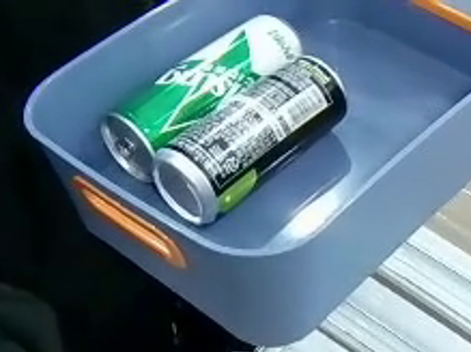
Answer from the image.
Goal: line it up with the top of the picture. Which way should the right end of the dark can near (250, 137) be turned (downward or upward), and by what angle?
Turn it down by 35°.
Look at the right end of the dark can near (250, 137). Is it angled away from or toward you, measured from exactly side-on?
Away.
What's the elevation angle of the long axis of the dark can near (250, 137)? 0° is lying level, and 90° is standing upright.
2°.
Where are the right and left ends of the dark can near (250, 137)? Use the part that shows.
(339, 78) and (165, 200)
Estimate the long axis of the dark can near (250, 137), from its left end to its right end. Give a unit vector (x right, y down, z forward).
(0.72, -0.55, 0.42)
